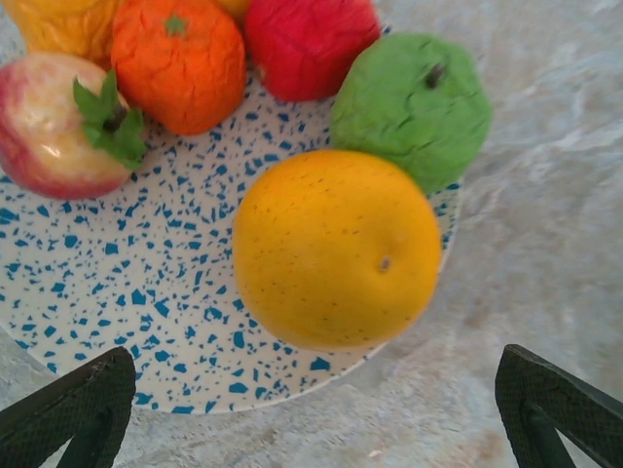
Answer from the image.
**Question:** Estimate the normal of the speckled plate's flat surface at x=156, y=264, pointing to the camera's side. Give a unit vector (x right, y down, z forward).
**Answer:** x=0.08, y=-0.29, z=-0.95

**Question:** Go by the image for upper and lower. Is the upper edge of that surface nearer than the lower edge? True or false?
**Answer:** False.

